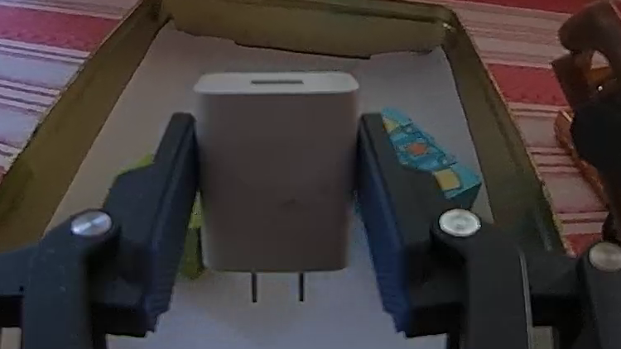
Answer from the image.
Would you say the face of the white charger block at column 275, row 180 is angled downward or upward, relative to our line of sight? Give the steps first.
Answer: Normal (right, down, forward): [0.05, 0.41, -0.91]
Result: down
